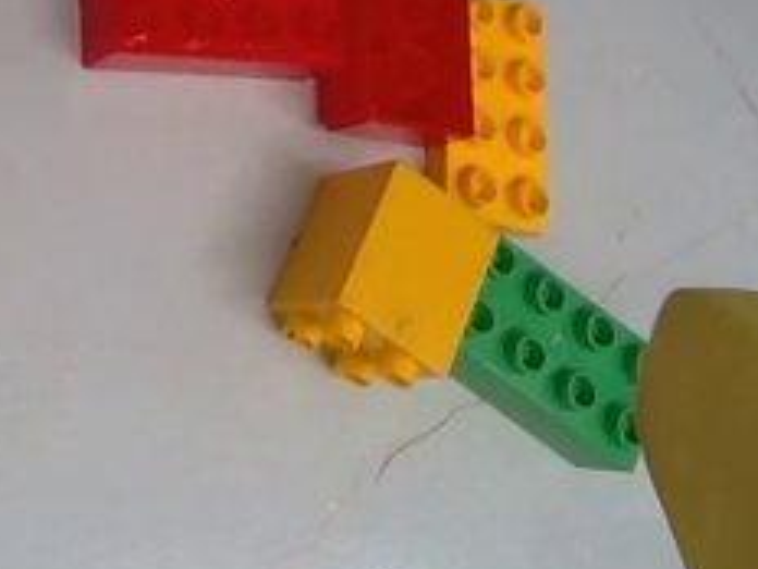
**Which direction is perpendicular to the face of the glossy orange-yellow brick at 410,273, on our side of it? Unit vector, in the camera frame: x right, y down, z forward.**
x=0.55, y=-0.06, z=-0.83

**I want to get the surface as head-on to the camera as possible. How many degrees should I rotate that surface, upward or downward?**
Turn it 5 deg downward.

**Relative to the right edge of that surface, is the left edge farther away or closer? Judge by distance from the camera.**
Closer.

